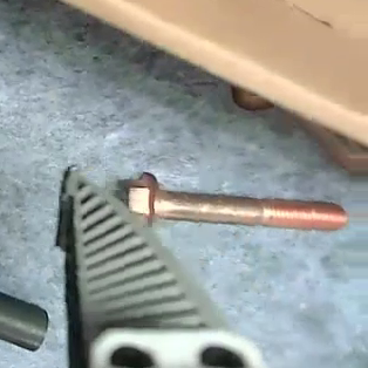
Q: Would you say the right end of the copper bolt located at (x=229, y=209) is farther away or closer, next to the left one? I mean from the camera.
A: Farther away.
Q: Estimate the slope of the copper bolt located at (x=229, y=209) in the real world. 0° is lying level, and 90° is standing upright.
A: 1°.
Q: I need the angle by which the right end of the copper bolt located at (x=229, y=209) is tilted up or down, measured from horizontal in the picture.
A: 5° down.
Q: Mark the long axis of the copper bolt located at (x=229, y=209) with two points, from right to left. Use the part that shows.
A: (x=347, y=219) and (x=127, y=200)
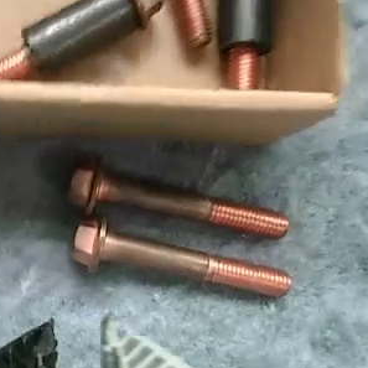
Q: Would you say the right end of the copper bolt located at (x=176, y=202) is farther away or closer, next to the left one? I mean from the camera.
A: Farther away.
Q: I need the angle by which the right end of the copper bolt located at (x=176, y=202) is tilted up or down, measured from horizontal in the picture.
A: 12° down.
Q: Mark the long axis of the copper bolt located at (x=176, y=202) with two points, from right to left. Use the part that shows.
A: (x=288, y=227) and (x=71, y=179)
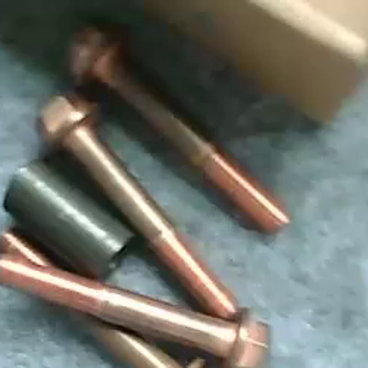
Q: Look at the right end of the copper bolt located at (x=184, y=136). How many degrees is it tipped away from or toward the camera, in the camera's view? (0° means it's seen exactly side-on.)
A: 7° toward.
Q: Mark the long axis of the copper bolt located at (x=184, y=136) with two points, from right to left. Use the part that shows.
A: (x=283, y=228) and (x=75, y=35)
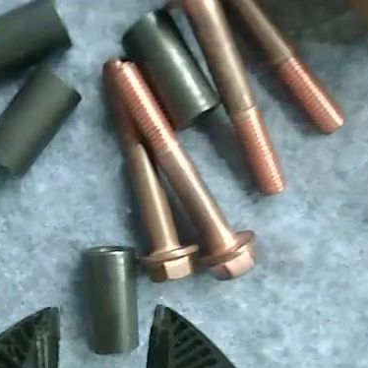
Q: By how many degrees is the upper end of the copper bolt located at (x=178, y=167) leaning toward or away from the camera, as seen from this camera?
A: 3° toward.
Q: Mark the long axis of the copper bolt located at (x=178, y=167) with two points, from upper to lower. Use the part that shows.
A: (x=114, y=56) and (x=240, y=275)
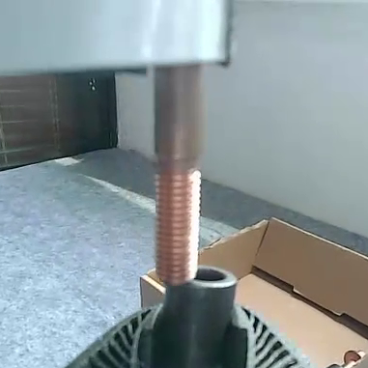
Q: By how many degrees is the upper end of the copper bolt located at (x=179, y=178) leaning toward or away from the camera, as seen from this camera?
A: 4° toward.
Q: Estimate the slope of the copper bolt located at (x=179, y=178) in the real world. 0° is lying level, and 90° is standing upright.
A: 74°.
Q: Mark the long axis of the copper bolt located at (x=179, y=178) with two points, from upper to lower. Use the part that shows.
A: (x=180, y=64) and (x=177, y=284)
